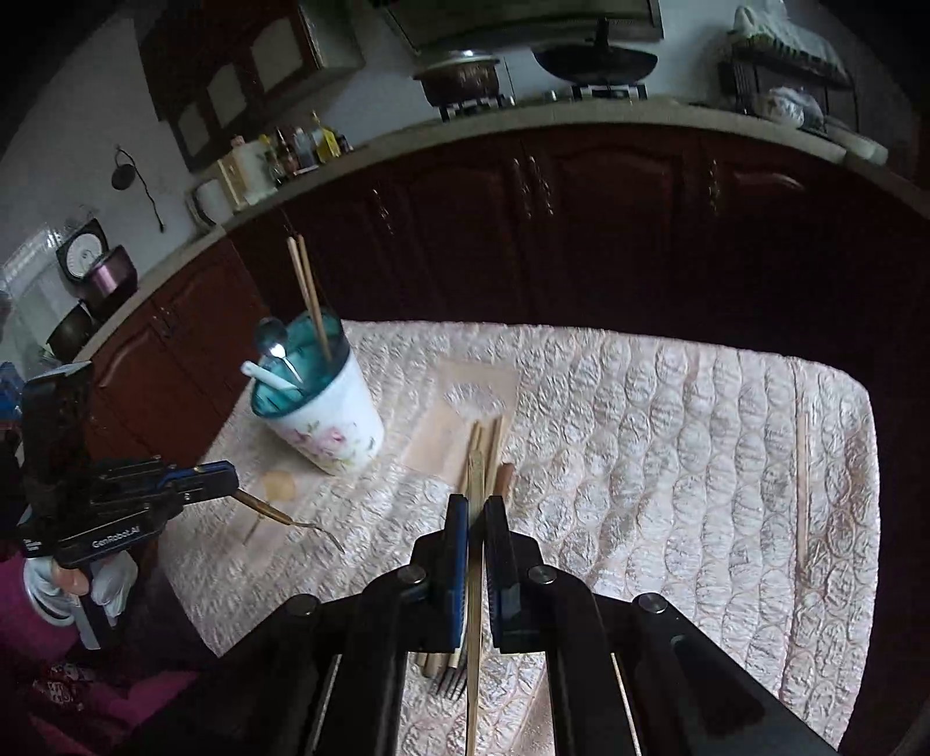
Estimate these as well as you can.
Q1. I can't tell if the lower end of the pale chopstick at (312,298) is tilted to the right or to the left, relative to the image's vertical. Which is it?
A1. right

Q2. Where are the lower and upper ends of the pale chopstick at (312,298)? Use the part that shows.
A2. (328,362) and (300,234)

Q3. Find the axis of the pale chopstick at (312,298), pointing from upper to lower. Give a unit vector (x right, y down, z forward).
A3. x=0.21, y=0.96, z=0.19

